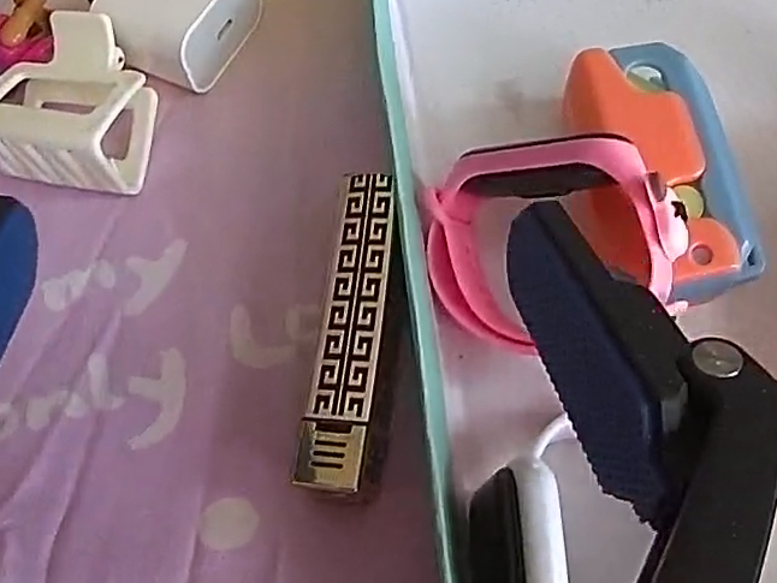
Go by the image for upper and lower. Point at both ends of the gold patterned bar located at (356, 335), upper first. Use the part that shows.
(373, 171) and (335, 497)
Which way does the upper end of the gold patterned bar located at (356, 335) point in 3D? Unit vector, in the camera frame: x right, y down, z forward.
(0.07, -0.94, 0.34)
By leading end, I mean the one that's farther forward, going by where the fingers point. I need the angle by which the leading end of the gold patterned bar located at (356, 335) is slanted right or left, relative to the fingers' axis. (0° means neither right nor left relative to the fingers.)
11 degrees right
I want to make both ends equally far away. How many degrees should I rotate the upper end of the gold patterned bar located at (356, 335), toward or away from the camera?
turn it 17 degrees toward the camera
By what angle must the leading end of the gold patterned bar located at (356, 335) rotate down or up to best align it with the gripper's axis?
turn it 34 degrees down
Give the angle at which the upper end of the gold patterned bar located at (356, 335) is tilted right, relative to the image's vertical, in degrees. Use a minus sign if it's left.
7
